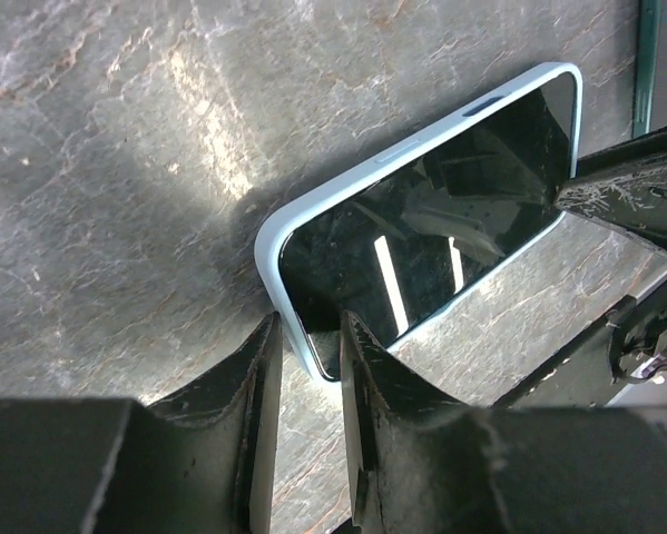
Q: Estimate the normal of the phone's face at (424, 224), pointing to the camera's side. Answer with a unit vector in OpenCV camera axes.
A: (0.55, 0.36, -0.75)
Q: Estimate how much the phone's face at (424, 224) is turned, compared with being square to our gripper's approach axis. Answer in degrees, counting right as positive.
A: 34
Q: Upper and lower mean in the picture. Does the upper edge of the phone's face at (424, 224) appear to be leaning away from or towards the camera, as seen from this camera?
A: Towards
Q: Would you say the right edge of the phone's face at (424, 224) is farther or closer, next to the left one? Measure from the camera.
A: Farther
